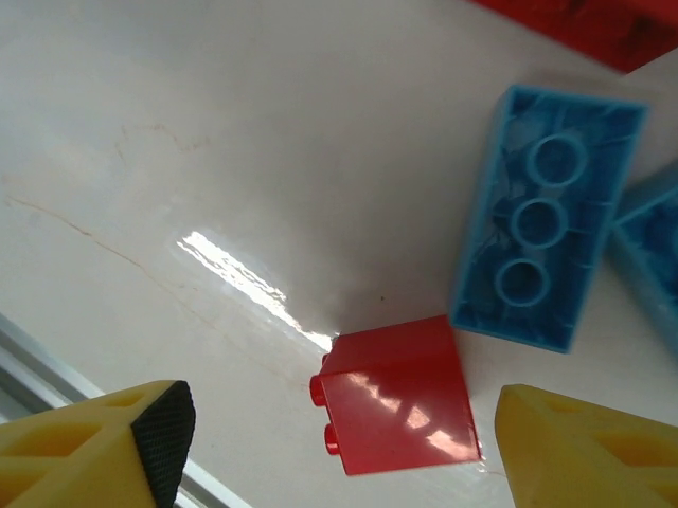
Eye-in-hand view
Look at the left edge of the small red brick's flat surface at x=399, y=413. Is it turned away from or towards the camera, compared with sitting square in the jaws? away from the camera
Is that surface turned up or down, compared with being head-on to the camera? down
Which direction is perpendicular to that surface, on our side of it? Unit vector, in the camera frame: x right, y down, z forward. [-0.18, 0.12, -0.98]
